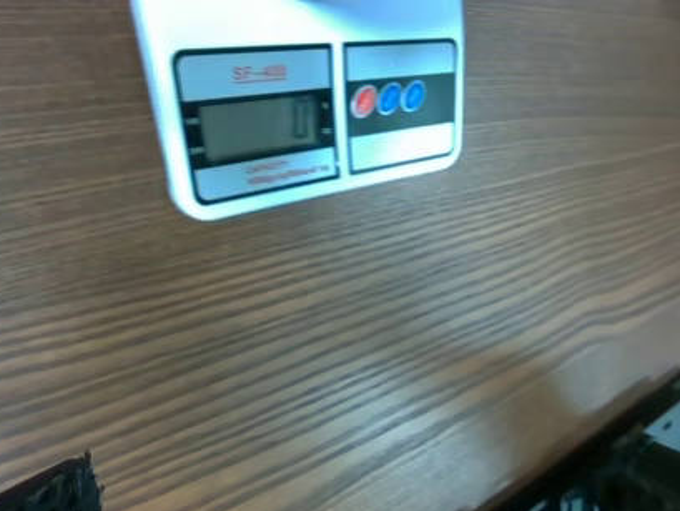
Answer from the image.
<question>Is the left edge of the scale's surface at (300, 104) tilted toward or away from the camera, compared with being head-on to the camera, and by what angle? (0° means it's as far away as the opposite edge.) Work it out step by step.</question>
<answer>Normal (right, down, forward): [0.57, 0.24, -0.79]
Result: toward by 31 degrees</answer>
